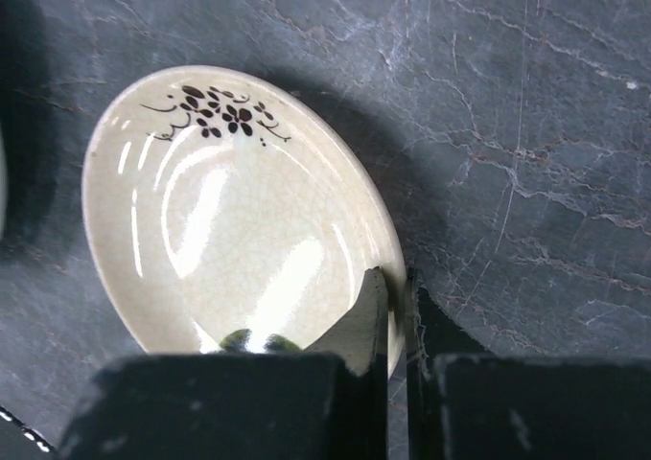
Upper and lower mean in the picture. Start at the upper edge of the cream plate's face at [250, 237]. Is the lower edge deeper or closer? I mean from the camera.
deeper
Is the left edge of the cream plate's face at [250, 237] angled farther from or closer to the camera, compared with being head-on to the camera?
farther from the camera
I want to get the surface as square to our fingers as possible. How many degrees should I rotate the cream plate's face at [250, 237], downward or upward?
turn it 32 deg downward
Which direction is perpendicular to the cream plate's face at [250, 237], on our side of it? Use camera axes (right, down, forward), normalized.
[-0.43, 0.32, -0.84]
